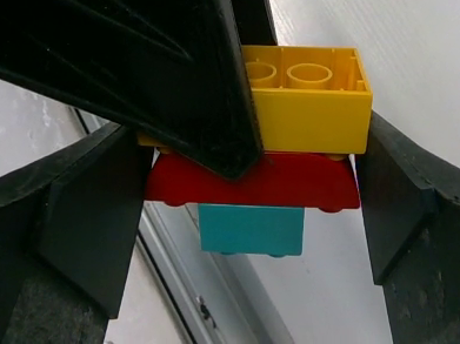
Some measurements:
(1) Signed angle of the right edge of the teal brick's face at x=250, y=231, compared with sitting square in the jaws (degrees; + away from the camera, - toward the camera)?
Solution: -2
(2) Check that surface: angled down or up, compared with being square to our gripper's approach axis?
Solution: Up.
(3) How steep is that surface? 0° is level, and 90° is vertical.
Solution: 36 degrees.
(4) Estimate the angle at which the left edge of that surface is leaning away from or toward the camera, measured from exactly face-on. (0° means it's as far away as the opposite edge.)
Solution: Away by 6 degrees.
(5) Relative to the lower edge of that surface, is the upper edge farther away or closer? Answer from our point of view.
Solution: Closer.
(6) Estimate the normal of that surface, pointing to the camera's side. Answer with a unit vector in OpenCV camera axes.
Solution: [-0.11, 0.60, -0.80]
